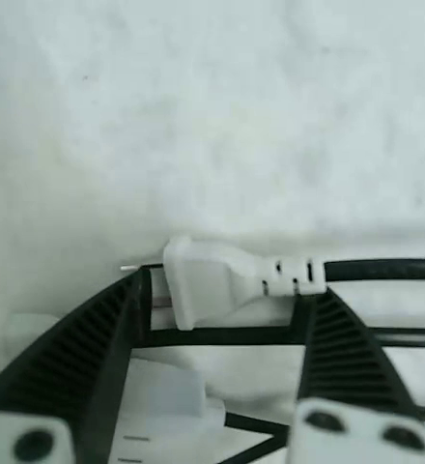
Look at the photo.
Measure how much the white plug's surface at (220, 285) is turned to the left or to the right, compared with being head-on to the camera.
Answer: left by 2°
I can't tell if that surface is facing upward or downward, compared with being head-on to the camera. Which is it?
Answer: down
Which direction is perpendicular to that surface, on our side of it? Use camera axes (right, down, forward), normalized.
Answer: (-0.04, 0.42, -0.91)
